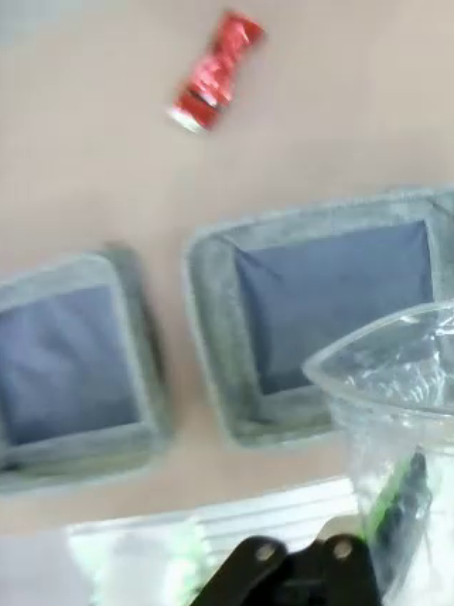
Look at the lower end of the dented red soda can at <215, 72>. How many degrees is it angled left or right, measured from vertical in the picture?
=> Left by 29 degrees.
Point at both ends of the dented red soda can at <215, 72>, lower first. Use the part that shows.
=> <186, 128> and <247, 17>
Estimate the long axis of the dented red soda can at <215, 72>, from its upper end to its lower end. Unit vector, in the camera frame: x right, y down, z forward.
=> (-0.36, 0.91, 0.21)
